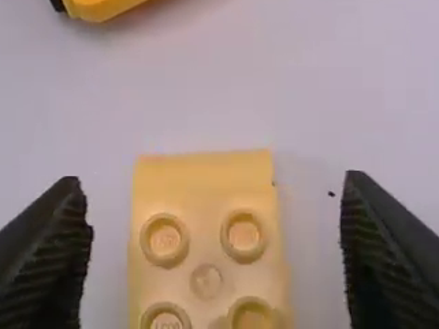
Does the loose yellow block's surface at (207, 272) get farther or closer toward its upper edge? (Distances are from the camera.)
farther

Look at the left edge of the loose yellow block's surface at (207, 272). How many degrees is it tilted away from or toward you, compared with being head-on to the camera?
away by 1 deg

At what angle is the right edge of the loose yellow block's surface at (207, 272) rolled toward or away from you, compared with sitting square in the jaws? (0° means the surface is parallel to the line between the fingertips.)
0 deg

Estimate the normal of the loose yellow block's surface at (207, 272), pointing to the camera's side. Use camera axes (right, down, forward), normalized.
(0.00, -0.34, -0.94)

